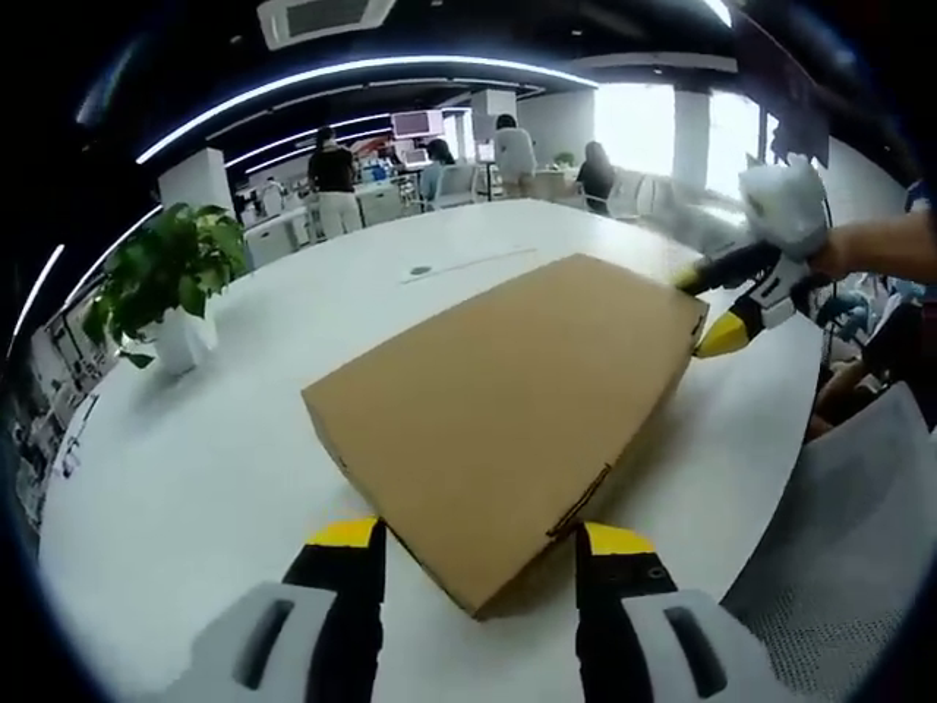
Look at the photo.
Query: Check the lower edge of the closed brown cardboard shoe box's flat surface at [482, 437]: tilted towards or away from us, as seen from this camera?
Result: towards us
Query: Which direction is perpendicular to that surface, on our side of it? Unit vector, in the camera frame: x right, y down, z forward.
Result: [-0.07, -0.77, -0.63]
